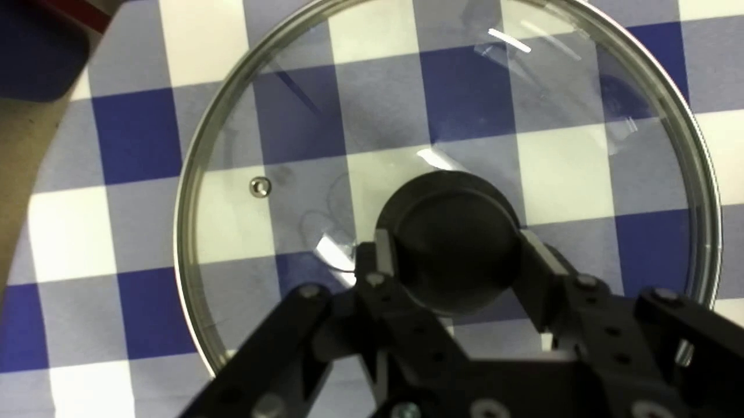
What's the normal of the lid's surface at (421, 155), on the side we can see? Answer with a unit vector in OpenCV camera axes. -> [-0.05, 0.04, -1.00]
